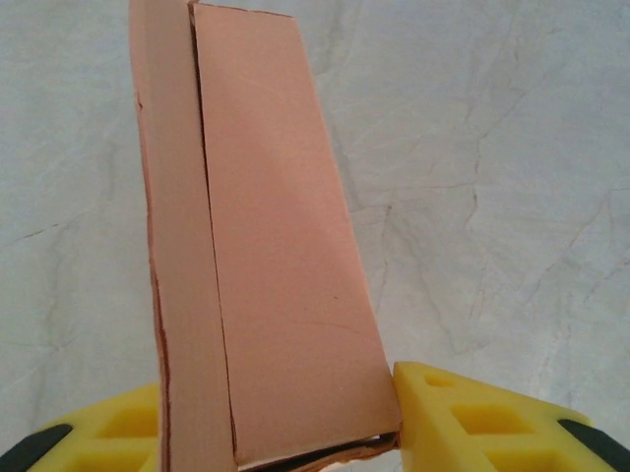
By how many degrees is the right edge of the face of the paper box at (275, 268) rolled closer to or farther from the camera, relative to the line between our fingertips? 15° farther from the camera
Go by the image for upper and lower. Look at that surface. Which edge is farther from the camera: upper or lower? the upper edge
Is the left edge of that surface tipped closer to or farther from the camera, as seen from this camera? closer to the camera
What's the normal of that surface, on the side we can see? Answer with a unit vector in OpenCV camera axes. (0.26, -0.48, -0.84)
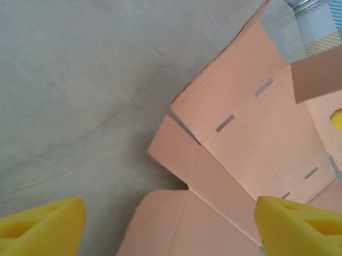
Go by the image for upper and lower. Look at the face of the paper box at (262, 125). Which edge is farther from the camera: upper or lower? the lower edge
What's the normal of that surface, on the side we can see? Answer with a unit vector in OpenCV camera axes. (0.30, 0.39, -0.87)
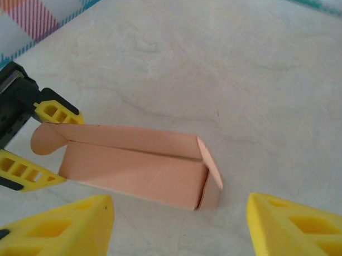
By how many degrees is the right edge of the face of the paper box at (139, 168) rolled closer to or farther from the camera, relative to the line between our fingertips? 16° closer to the camera
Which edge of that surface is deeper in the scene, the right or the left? the left edge
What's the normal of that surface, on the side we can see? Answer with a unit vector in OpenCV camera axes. (-0.31, -0.26, -0.91)
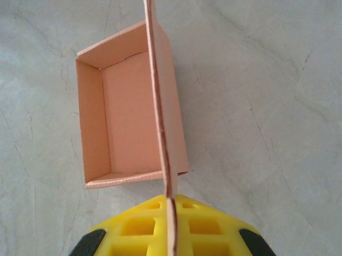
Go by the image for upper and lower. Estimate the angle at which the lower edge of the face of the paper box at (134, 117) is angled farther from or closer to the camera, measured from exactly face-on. 9° closer to the camera
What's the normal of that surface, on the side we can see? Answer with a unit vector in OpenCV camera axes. (-0.26, -0.10, -0.96)
